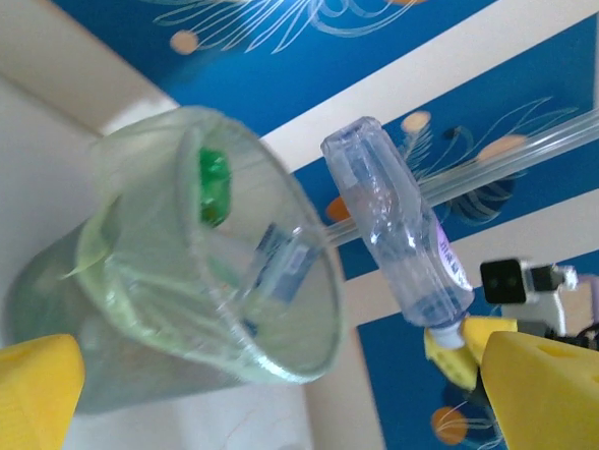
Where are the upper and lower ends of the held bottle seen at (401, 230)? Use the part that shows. (348, 124) and (459, 347)
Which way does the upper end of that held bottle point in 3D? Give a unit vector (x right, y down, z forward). [-0.44, -0.90, -0.02]
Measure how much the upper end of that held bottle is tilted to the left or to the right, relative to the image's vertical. 26 deg left
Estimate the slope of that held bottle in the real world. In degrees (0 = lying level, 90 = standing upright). 0 deg
